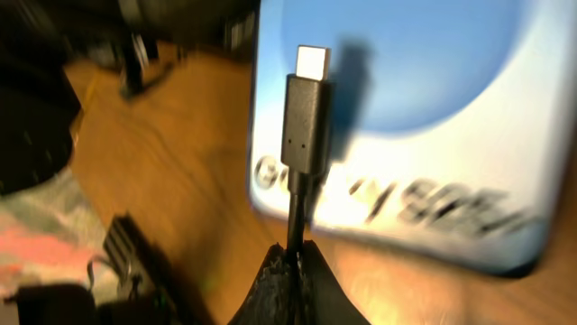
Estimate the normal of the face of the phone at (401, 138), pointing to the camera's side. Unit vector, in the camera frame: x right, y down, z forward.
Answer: x=-0.53, y=0.02, z=-0.85
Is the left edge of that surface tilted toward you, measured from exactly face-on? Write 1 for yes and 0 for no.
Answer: 0
